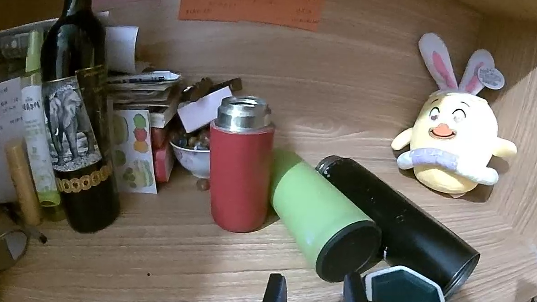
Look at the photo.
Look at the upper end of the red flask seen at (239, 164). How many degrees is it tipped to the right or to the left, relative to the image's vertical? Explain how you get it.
Ends: upper (243, 96); lower (239, 232)
Result: 2° to the right
